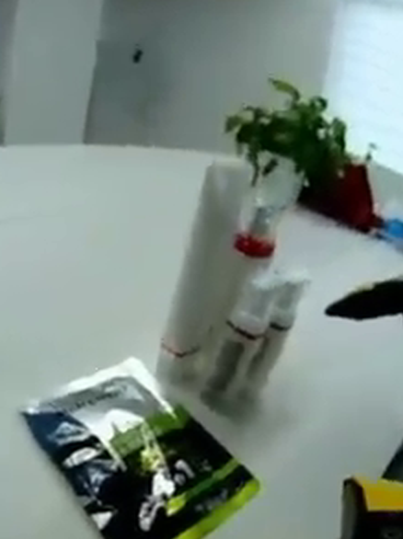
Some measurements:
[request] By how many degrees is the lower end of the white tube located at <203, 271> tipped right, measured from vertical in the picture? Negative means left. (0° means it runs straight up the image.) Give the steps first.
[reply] Ends: lower <171, 381>; upper <229, 159>
Result: -15
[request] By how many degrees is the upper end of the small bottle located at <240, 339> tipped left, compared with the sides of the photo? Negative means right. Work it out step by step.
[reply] Ends: upper <265, 277>; lower <213, 401>
Result: -23
